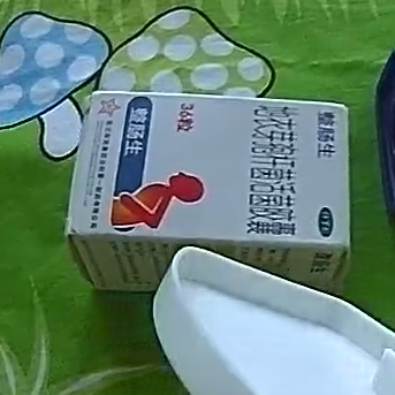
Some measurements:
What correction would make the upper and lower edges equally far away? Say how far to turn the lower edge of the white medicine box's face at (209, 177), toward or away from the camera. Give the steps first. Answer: Normal (right, down, forward): x=-0.03, y=-0.43, z=-0.90
Result: turn it 27° away from the camera
